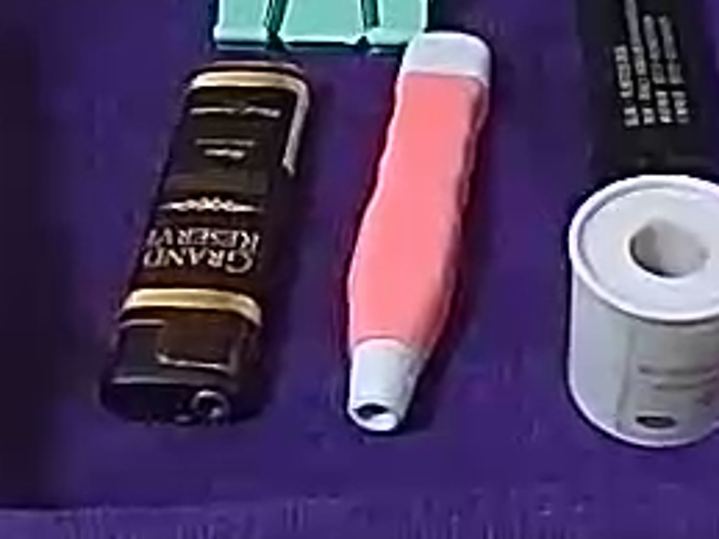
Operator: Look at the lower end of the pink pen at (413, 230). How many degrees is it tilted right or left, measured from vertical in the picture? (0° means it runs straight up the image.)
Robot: left by 12°
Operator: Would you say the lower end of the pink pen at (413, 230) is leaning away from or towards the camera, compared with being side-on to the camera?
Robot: towards the camera
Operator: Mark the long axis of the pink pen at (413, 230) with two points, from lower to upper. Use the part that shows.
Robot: (370, 430) and (458, 31)
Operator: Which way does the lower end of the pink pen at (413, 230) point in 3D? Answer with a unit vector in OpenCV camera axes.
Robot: [-0.18, 0.74, -0.65]
